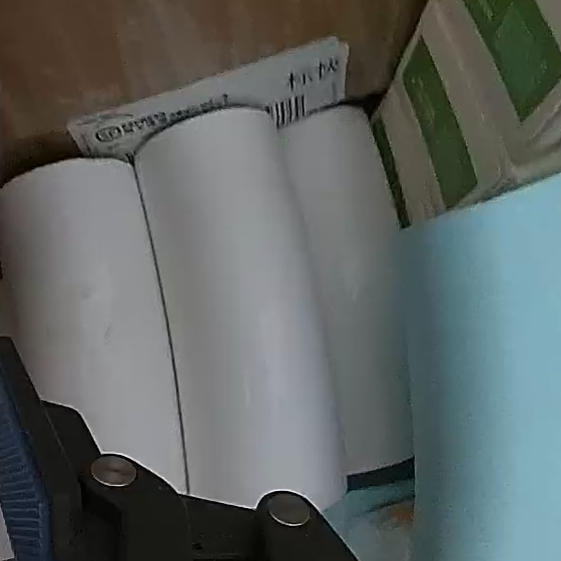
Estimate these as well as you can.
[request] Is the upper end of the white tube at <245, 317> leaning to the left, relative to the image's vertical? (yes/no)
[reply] Yes
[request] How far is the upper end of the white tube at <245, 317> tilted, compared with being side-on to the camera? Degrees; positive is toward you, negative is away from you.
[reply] -5
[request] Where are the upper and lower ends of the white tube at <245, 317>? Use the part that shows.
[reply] <192, 118> and <272, 521>
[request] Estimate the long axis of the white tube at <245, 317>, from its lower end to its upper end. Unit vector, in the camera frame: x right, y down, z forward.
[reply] (-0.26, -0.96, 0.12)
